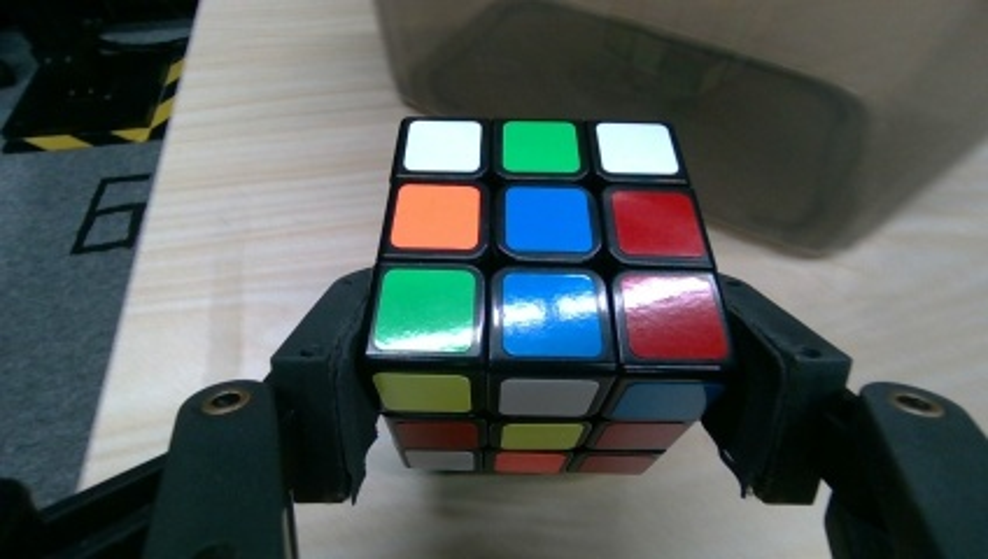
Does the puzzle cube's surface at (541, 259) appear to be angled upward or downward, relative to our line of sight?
Upward.
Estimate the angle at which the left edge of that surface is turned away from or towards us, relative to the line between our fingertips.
0 deg.
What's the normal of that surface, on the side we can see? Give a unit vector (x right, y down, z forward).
(0.01, -0.50, -0.86)
